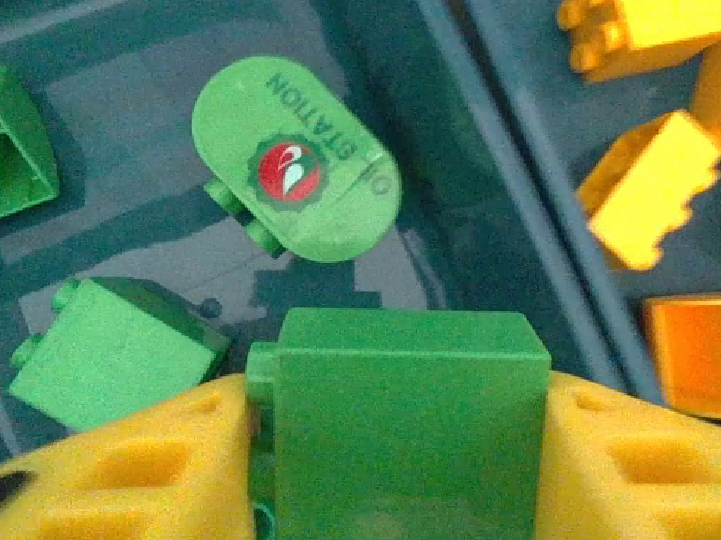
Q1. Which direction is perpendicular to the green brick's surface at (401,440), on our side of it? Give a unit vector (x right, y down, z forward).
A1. (0.00, 0.28, -0.96)

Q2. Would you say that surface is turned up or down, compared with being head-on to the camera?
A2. Down.

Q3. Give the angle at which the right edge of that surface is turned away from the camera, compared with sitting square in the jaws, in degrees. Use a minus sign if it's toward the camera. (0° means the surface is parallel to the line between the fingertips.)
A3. 3

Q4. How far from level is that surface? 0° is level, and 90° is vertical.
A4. 18 degrees.

